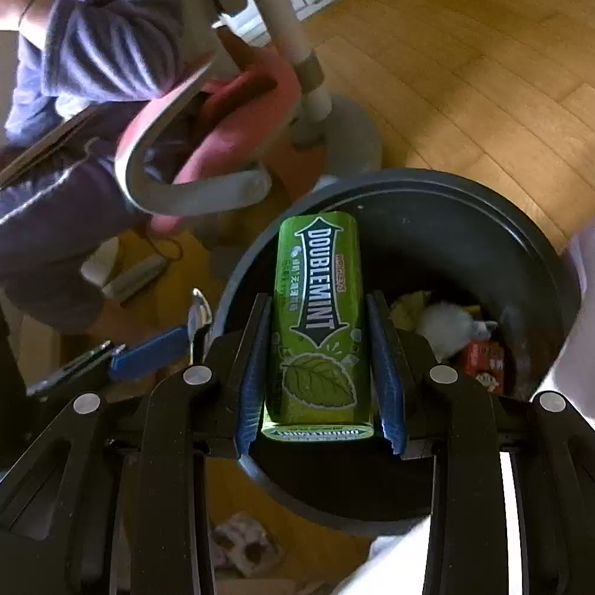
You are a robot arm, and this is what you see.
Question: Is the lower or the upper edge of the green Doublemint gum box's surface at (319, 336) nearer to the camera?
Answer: the lower edge

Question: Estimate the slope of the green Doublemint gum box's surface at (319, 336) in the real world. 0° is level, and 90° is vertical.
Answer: 27°

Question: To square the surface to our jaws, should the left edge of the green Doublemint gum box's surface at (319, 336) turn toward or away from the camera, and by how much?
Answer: turn it toward the camera by 4°

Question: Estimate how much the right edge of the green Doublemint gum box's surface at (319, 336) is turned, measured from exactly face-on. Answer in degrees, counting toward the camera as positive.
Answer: 3

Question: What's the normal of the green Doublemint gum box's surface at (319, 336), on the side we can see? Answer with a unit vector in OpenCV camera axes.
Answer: (-0.09, -0.55, -0.83)

